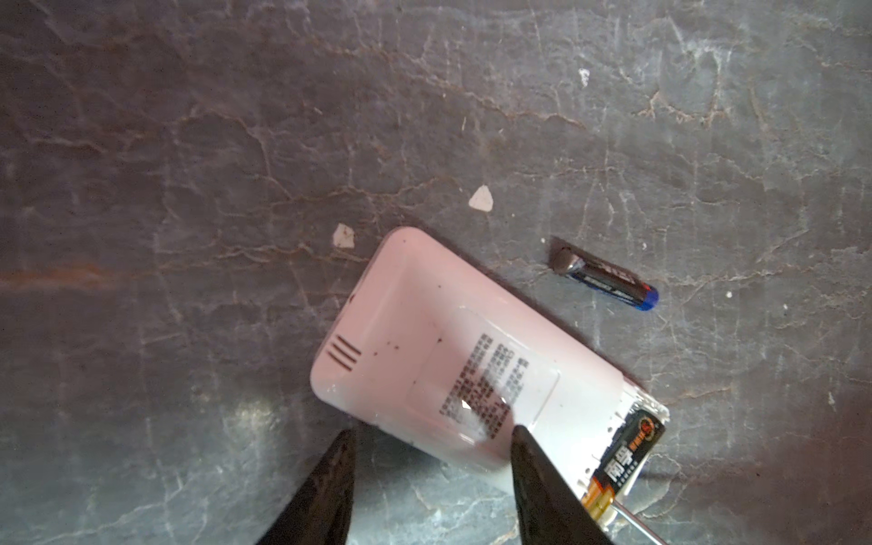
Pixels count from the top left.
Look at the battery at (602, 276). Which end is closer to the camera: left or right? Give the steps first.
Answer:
Ends: right (657, 302); left (555, 253)
Axis, left to right (right, down, forward): x=0.91, y=0.35, z=0.24
Result: left
